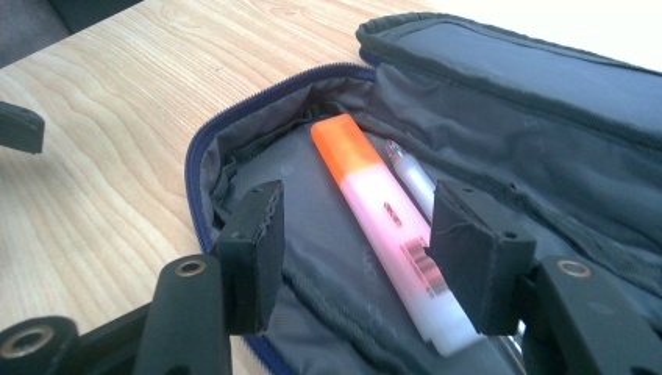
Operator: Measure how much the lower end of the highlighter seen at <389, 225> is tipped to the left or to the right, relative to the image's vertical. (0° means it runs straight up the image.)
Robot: Right by 29 degrees
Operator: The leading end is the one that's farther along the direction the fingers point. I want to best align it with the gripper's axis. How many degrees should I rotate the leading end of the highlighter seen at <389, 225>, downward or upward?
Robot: Turn it down by 35 degrees
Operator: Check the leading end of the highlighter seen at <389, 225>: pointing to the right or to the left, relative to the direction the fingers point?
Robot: Left
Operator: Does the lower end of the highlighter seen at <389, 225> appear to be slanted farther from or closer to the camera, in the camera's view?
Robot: Closer
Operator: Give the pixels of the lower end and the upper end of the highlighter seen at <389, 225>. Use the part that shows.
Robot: <459, 350> and <327, 116>
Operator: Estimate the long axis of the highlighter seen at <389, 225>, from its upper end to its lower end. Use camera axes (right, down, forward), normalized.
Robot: (0.36, 0.75, -0.56)
